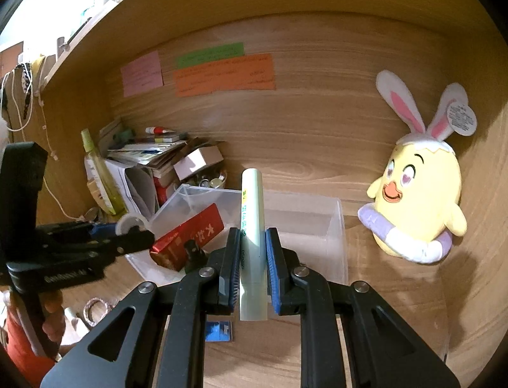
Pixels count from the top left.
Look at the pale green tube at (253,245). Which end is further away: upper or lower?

upper

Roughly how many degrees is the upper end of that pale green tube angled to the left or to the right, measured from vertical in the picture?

left by 1°

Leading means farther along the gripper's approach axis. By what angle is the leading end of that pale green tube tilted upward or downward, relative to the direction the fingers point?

up by 38°

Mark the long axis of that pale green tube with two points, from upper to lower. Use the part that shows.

(252,168) and (254,321)

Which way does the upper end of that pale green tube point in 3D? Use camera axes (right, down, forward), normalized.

[-0.02, -0.83, 0.56]

